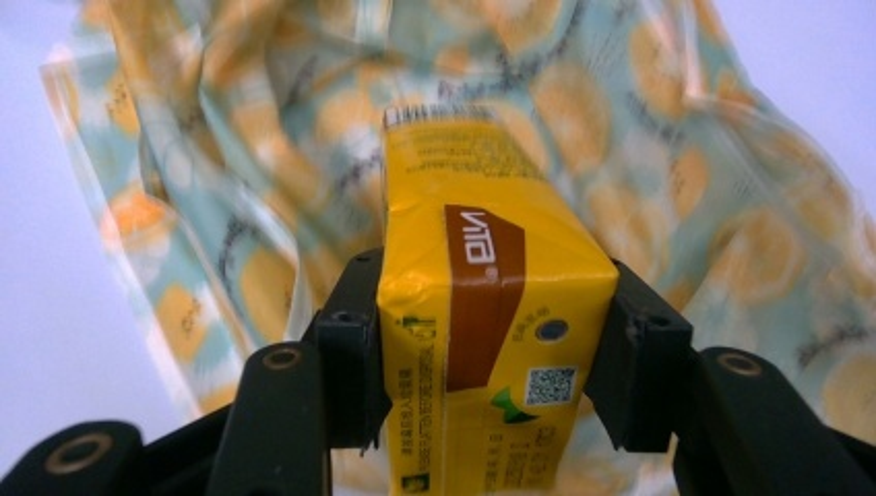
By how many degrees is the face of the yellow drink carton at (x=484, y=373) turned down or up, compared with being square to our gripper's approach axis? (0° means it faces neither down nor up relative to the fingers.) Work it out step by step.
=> Normal (right, down, forward): [0.10, 0.46, -0.88]
Fingers: [-0.01, -0.29, 0.96]
Result: 10 degrees down
